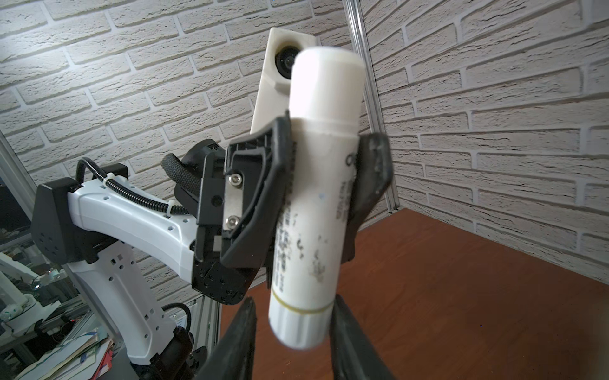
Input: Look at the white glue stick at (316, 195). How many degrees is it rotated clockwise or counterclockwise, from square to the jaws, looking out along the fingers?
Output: Clockwise by 6°
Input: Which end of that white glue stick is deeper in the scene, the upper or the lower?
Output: Lower
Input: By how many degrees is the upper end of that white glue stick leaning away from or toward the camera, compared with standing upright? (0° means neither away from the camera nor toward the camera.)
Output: Away by 3°
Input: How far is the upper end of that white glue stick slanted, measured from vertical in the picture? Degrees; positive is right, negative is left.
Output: 7
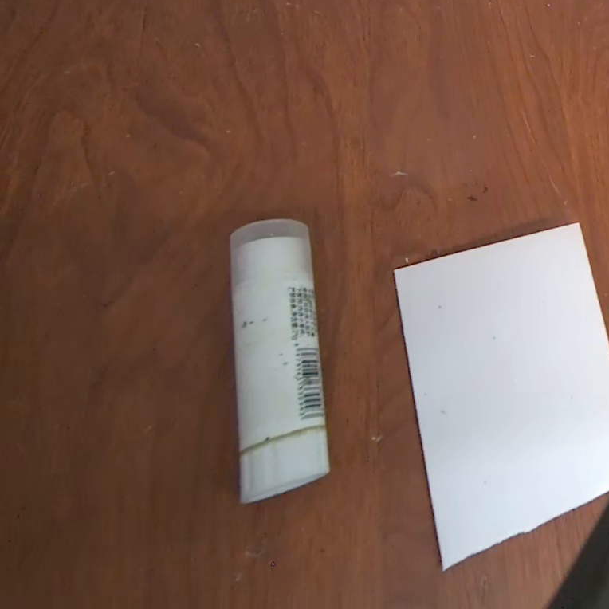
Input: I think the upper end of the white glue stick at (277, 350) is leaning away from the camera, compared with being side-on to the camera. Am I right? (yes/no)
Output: Yes
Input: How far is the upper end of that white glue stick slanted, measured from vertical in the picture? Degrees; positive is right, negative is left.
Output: -2
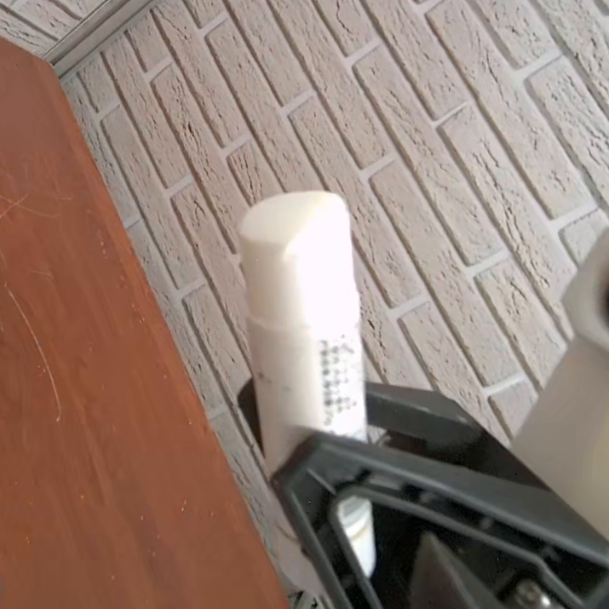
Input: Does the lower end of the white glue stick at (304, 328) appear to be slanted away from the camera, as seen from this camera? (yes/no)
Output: Yes
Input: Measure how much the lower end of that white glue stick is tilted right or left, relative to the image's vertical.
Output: Right by 5°
